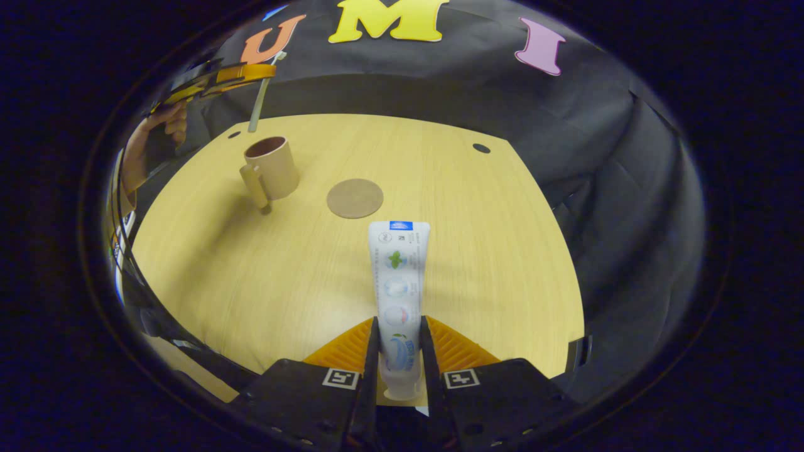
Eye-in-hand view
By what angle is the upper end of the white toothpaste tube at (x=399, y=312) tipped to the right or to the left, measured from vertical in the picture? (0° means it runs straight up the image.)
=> 2° to the left
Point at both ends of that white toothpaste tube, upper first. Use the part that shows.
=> (x=397, y=221) and (x=402, y=400)
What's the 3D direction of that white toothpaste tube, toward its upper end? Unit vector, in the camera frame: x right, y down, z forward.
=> x=-0.02, y=-1.00, z=0.08
